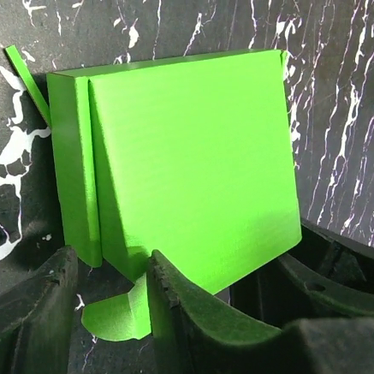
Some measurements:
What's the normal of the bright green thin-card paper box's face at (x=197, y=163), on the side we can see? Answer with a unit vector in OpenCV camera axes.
x=0.68, y=0.13, z=-0.73

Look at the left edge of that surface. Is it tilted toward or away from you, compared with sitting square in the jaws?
toward

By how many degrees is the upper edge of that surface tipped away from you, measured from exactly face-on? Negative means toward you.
-6

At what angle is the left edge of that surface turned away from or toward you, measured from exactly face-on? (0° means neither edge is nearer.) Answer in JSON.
{"direction": "toward", "degrees": 44}

